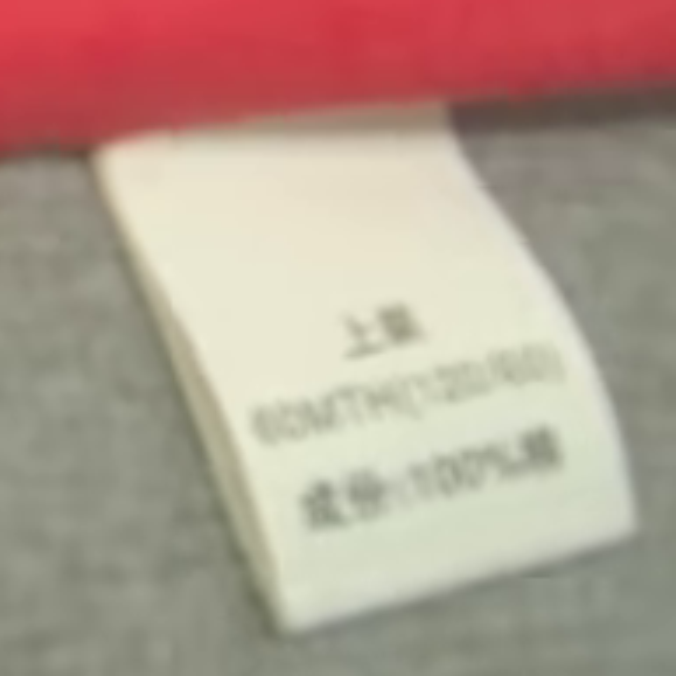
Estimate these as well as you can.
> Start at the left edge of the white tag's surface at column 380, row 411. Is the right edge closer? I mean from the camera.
No.
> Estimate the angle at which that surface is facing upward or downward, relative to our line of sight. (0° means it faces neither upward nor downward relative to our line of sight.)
Up by 17 degrees.
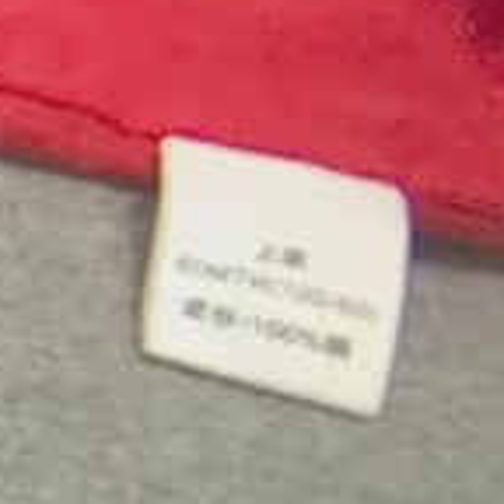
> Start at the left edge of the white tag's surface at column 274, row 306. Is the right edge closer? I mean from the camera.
No.
